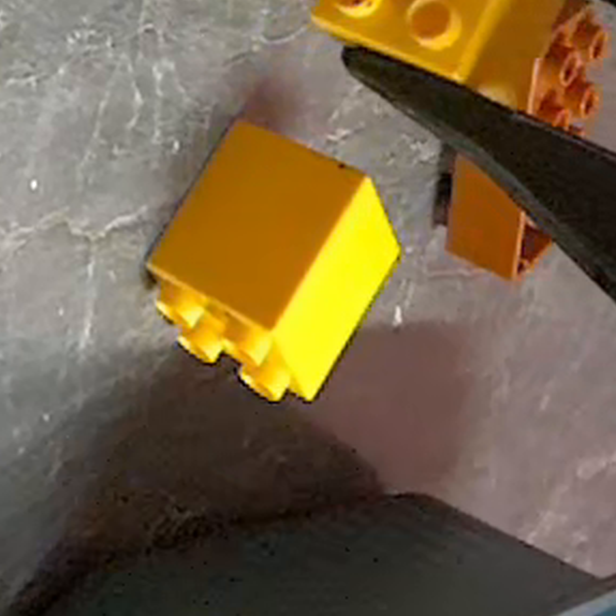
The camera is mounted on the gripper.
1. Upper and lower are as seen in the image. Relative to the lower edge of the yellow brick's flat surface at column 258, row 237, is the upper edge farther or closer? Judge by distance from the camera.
Farther
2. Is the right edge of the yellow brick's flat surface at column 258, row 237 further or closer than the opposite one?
Closer
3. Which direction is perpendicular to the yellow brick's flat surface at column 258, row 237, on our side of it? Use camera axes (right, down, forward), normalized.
[-0.24, -0.34, -0.91]
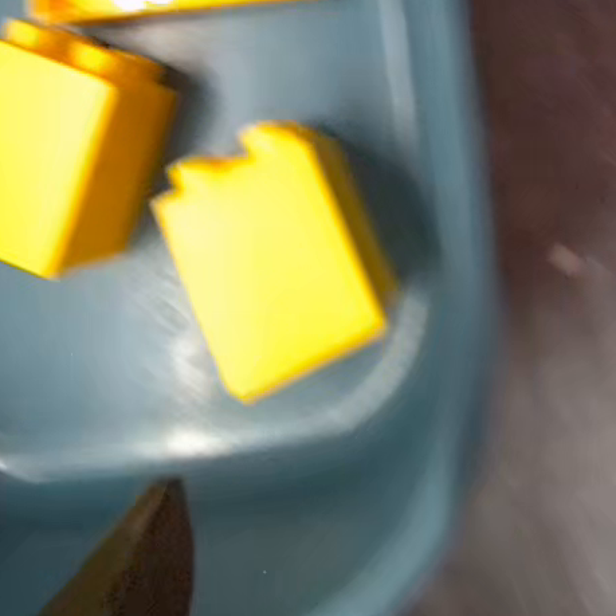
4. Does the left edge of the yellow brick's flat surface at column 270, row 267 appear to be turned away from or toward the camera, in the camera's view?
Away
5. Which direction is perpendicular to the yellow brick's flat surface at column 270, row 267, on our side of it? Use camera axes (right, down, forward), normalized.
[-0.23, 0.15, -0.96]
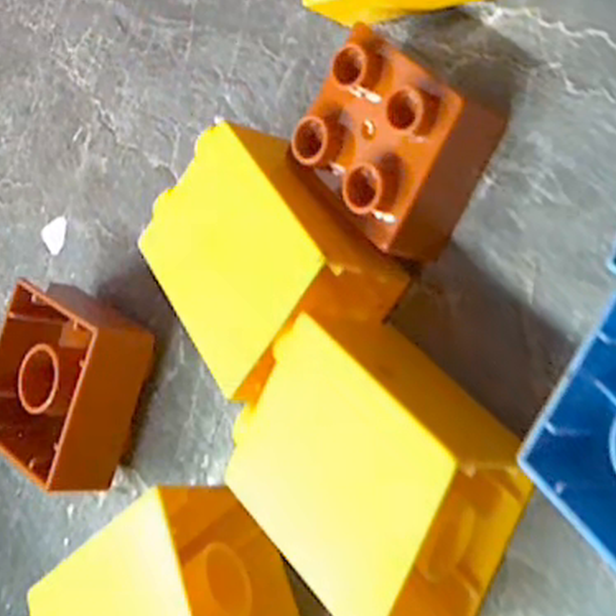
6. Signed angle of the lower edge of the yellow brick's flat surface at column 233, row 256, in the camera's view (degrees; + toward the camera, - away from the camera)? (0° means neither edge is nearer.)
8
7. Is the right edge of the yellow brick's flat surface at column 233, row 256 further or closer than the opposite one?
Closer
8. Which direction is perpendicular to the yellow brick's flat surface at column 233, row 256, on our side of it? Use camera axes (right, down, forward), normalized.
[-0.59, -0.07, -0.81]
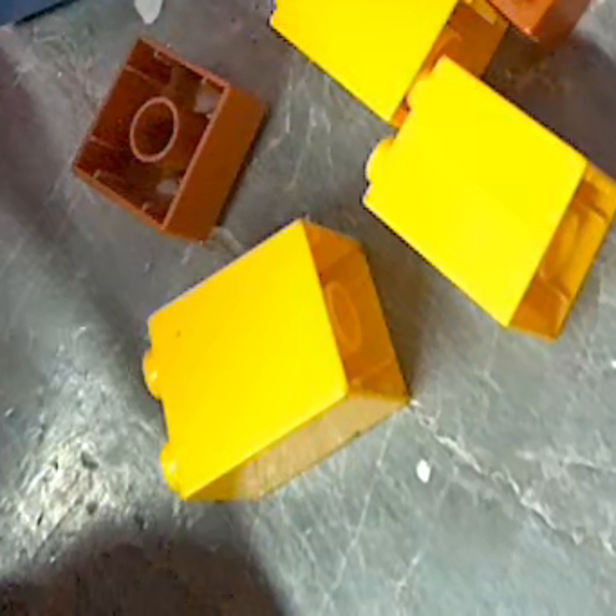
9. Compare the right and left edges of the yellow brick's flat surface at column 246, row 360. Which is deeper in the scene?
Left
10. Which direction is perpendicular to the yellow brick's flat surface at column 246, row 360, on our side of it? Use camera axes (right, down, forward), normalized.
[-0.44, -0.11, -0.89]
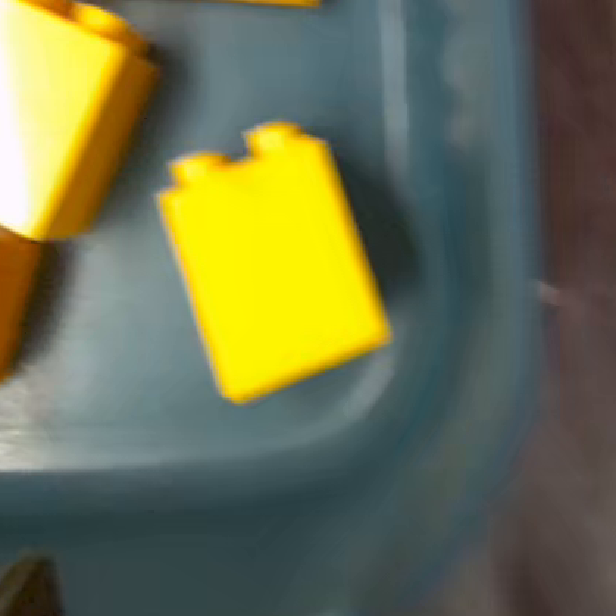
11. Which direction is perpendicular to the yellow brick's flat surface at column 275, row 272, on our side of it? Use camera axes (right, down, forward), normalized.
[-0.04, 0.08, -1.00]
